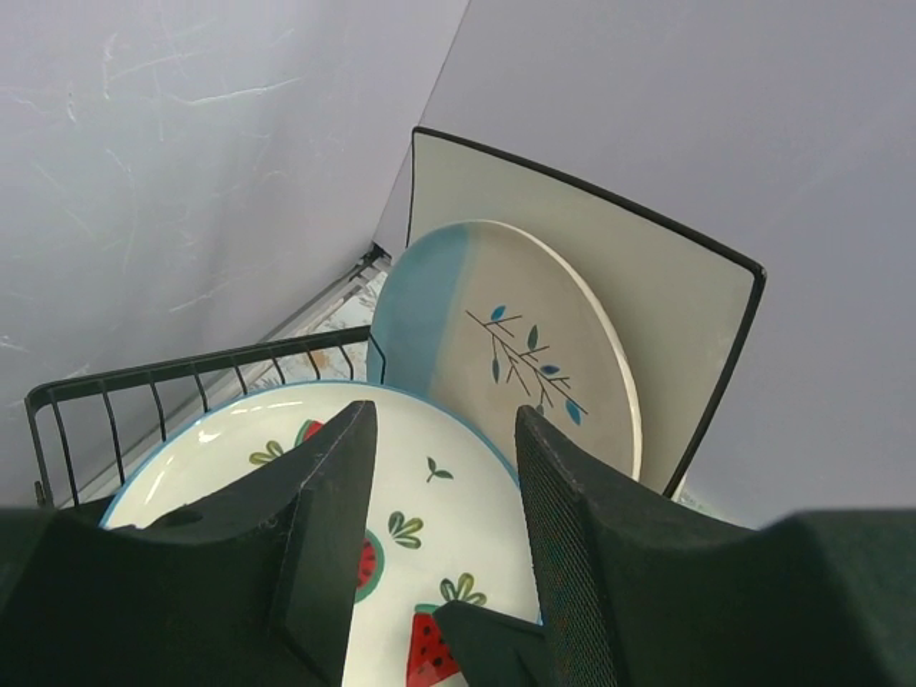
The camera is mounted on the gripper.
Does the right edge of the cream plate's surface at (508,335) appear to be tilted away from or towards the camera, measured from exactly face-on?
towards
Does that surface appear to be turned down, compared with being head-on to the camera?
yes
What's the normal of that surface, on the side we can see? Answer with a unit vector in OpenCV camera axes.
(-0.74, 0.14, -0.66)
